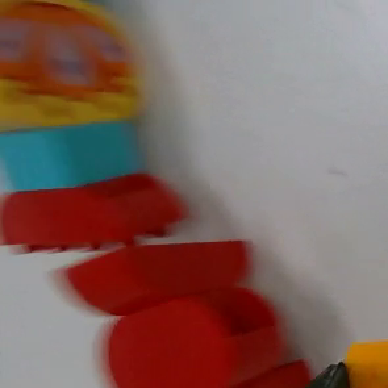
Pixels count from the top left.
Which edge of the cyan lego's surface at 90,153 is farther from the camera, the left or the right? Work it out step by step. Normal (right, down, forward): [0.74, -0.07, -0.66]
Result: The right edge
